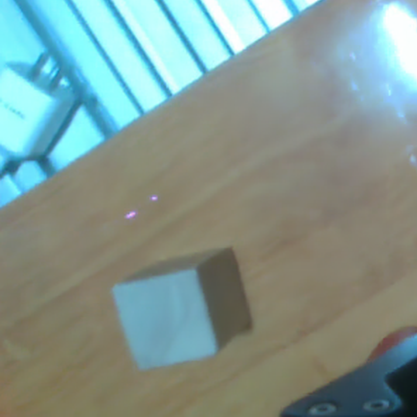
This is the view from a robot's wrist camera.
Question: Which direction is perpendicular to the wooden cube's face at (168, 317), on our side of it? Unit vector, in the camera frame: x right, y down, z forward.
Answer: [-0.36, 0.16, -0.92]

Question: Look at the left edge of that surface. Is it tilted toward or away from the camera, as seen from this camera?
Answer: away

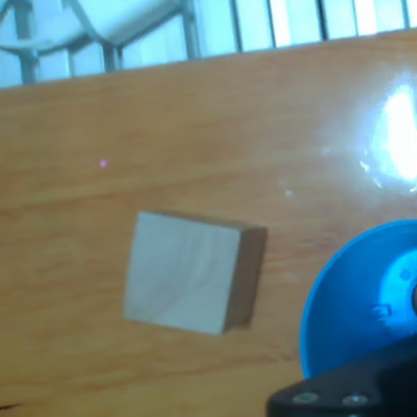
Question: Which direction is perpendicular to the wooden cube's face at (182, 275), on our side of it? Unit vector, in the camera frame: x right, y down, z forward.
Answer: [-0.31, 0.04, -0.95]

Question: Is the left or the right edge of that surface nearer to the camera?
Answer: right

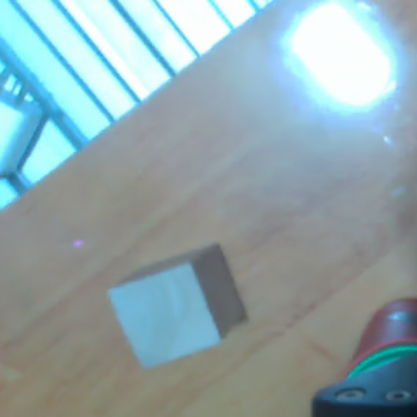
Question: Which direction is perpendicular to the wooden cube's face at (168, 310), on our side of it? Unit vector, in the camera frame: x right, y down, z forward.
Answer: [-0.26, 0.16, -0.95]

